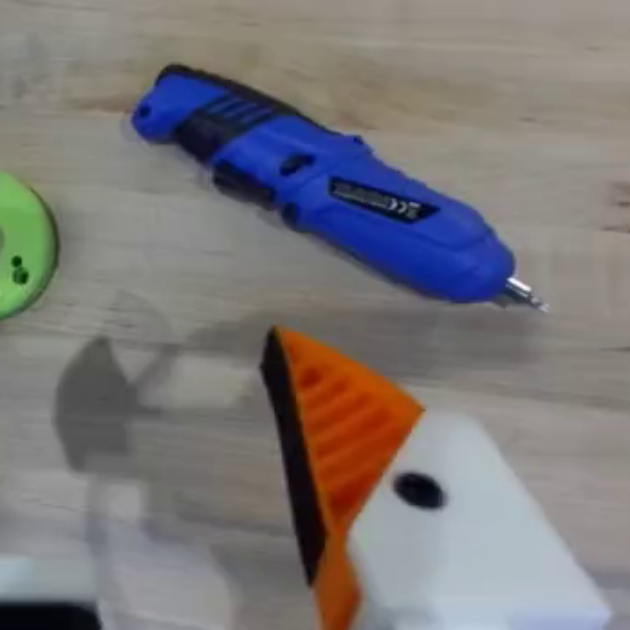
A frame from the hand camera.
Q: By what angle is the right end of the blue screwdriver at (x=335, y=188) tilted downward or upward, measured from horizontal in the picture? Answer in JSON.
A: {"direction": "down", "degrees": 30}
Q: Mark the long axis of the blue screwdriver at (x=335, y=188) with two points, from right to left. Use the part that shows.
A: (x=546, y=311) and (x=151, y=80)
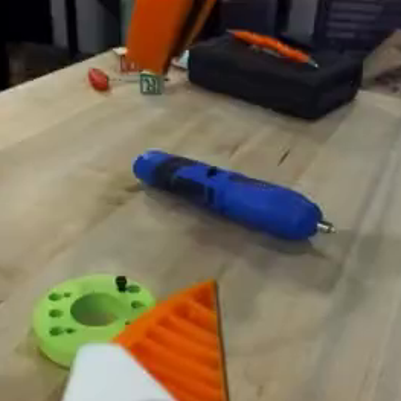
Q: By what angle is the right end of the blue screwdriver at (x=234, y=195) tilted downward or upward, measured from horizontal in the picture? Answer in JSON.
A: {"direction": "down", "degrees": 19}
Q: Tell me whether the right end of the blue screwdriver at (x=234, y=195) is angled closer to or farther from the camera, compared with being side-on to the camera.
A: closer
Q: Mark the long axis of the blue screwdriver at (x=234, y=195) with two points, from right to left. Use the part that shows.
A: (x=333, y=230) and (x=134, y=160)
